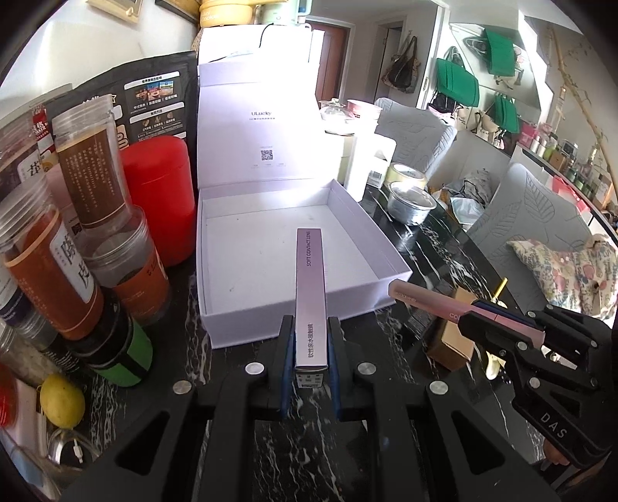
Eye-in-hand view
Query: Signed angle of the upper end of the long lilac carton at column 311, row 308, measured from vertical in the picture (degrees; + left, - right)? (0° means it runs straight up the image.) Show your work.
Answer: Ends: upper column 311, row 228; lower column 311, row 388
Result: 0
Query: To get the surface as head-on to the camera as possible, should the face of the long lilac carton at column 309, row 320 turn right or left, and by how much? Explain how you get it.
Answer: Normal (right, down, forward): x=0.07, y=-0.67, z=-0.74
Result: turn it 4 degrees left
